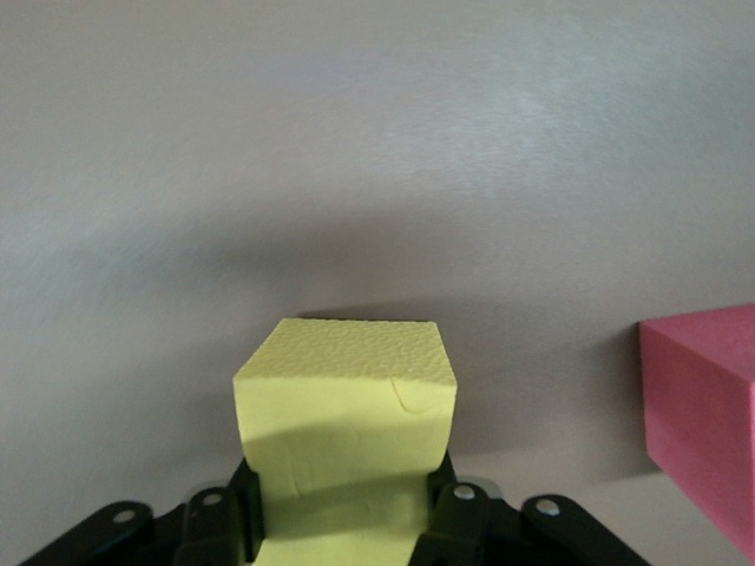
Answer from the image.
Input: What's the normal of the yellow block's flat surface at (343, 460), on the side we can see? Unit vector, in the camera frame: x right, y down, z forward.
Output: (-0.02, 0.20, -0.98)
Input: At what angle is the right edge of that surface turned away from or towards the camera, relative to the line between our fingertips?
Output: Towards the camera by 1°
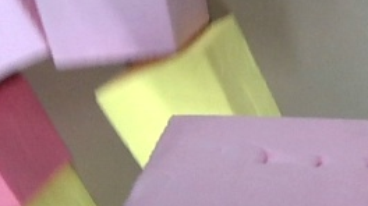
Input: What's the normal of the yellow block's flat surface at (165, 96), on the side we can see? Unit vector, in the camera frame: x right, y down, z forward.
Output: (-0.29, 0.42, -0.86)
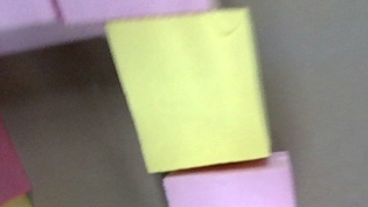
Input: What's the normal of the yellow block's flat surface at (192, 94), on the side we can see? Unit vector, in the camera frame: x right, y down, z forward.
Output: (-0.16, 0.04, -0.99)
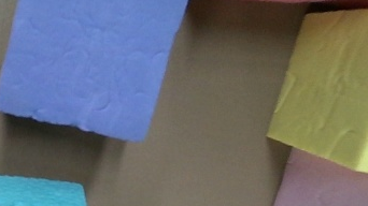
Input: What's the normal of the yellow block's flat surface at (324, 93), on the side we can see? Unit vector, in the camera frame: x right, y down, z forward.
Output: (-0.89, -0.18, -0.42)
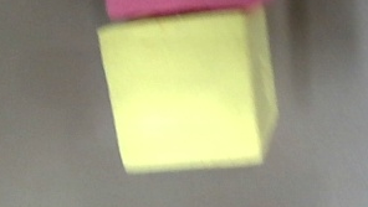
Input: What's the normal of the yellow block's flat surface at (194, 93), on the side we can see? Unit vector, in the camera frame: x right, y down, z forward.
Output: (-0.27, 0.25, -0.93)
